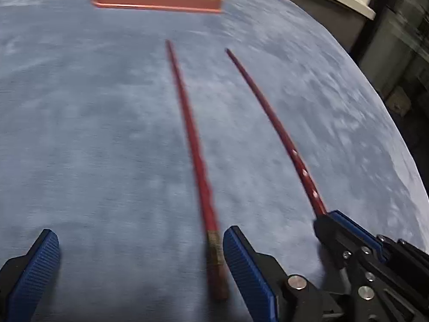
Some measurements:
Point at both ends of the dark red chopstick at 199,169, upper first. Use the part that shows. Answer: 167,40 and 222,300
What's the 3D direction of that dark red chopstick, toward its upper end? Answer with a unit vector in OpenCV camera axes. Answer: x=-0.21, y=-0.82, z=0.53
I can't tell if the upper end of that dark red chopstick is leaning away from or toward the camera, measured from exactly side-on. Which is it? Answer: away from the camera
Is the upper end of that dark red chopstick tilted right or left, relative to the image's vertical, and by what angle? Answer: 12° left
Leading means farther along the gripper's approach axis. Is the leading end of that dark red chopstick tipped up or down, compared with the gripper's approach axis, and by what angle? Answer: 40° up
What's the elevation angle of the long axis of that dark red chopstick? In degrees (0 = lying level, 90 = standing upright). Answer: 1°
